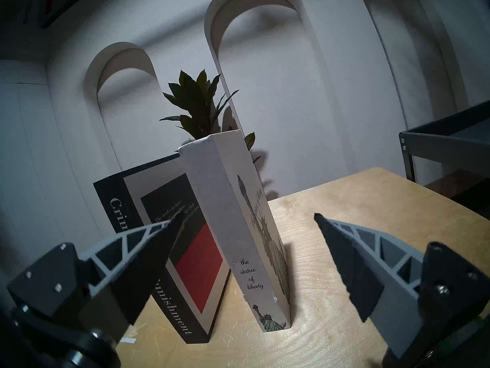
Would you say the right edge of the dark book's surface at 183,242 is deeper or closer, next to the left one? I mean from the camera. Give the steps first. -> Normal (right, down, forward): x=0.93, y=-0.28, z=-0.25
Result: deeper
